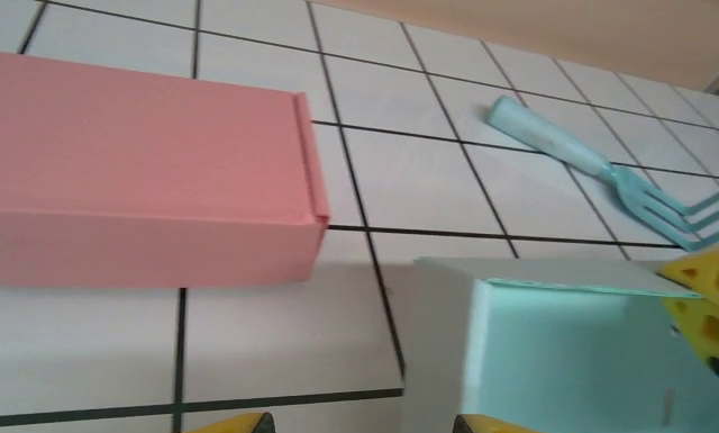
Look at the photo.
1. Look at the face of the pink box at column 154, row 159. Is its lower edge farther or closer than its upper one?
closer
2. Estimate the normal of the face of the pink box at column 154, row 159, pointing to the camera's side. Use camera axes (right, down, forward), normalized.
(0.27, -0.68, -0.68)
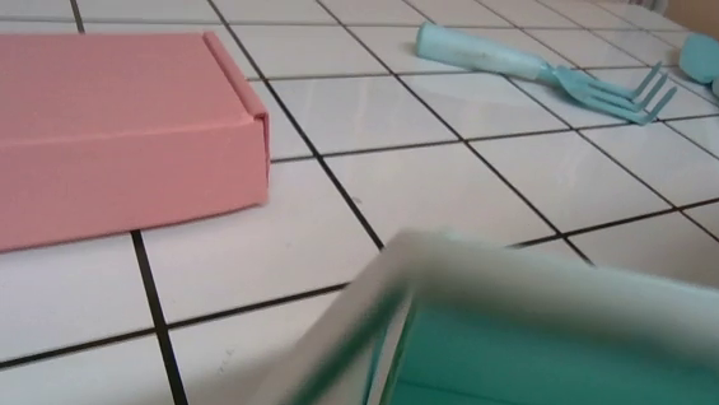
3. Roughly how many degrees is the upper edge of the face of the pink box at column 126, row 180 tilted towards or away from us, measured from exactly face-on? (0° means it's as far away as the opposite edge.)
27 degrees towards us
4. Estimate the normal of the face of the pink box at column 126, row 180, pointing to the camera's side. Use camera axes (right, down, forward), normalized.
(0.42, 0.48, -0.77)
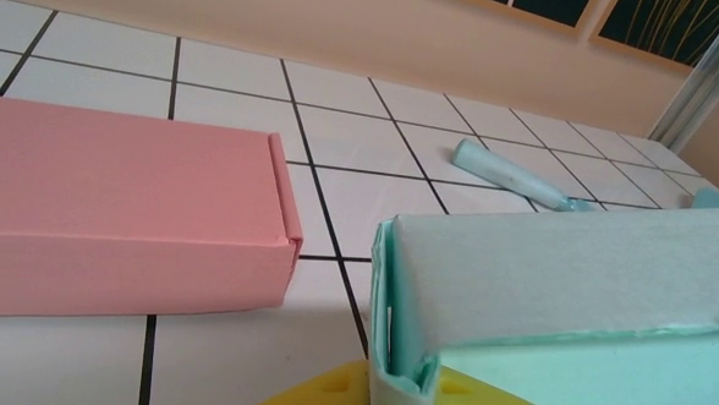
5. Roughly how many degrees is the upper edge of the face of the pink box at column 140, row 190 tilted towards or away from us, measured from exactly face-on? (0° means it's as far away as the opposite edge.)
53 degrees away from us
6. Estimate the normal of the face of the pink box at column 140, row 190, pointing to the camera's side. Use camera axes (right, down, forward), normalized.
(0.28, -0.78, -0.56)
